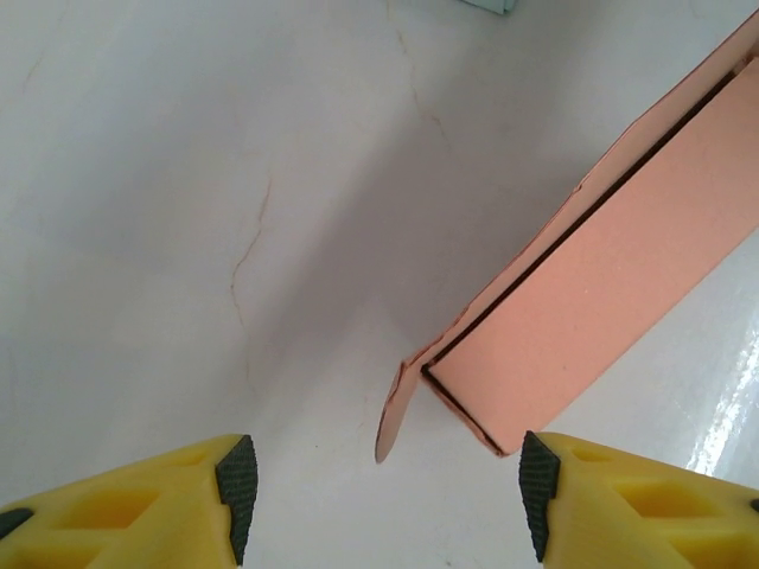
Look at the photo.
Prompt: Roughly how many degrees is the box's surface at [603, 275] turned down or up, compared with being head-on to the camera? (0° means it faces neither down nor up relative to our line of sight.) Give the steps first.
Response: Normal (right, down, forward): x=-0.01, y=0.03, z=-1.00
Result: Down by 1 degree

